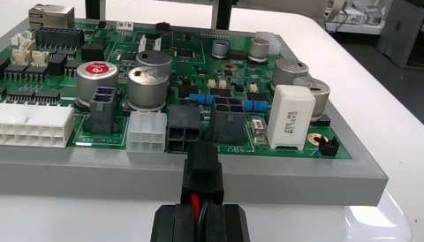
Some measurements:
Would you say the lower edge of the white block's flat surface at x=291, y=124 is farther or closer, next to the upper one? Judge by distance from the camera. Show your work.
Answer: Normal (right, down, forward): [0.07, 0.45, -0.89]
Result: farther
